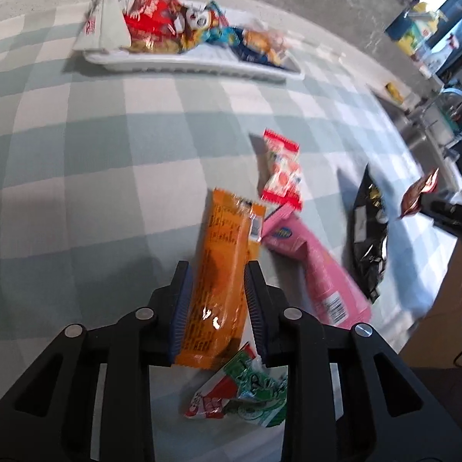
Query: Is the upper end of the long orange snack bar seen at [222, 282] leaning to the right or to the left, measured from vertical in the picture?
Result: to the right
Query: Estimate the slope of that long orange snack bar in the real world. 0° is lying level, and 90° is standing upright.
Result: 2 deg
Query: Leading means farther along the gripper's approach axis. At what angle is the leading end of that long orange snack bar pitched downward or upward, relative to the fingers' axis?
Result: upward by 49 deg
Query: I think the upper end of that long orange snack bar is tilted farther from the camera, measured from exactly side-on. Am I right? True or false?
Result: true
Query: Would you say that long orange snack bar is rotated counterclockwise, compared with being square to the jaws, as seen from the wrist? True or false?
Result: false
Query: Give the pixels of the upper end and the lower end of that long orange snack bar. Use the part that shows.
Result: [239, 192] and [204, 370]
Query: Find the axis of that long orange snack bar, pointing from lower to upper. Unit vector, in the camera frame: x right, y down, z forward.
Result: [0.17, -0.92, 0.36]
